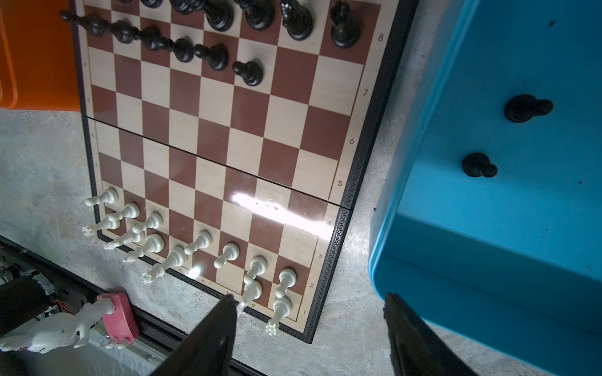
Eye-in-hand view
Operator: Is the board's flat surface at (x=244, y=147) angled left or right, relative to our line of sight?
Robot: Left
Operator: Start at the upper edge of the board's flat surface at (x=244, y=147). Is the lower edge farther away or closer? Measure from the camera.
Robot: Farther away
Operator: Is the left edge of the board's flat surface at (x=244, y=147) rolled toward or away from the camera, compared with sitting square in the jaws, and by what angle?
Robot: Away from the camera by 16°
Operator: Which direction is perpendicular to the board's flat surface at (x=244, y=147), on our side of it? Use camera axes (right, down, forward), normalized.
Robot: (-0.30, 0.27, -0.91)
